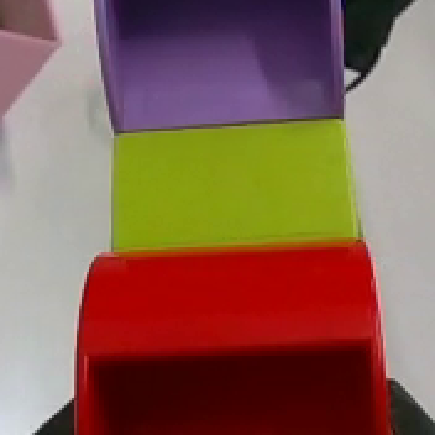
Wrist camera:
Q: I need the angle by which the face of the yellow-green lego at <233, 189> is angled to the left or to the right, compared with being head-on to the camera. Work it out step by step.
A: Normal (right, down, forward): (-0.06, -0.40, -0.92)
Result: 3 degrees left
